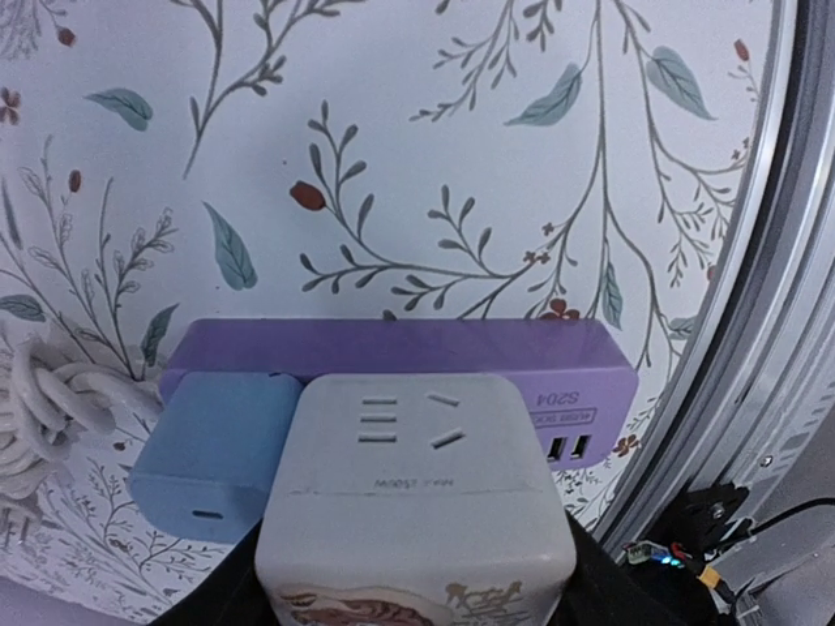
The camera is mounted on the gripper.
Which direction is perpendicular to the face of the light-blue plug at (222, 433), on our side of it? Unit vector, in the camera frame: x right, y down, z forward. (0.01, -0.85, -0.52)
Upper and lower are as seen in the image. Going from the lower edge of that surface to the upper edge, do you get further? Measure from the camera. yes
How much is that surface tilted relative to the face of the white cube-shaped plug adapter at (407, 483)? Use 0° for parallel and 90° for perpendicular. 7°
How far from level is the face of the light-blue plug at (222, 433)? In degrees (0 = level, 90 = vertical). 89°
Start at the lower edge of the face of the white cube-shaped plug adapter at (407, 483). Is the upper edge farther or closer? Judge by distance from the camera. farther
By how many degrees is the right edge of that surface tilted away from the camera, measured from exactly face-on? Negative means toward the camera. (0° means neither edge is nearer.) 0
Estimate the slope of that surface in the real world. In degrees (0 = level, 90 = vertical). 84°
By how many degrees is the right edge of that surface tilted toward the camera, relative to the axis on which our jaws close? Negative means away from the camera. -1
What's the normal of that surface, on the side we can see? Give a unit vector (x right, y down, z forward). (0.01, -0.91, -0.42)
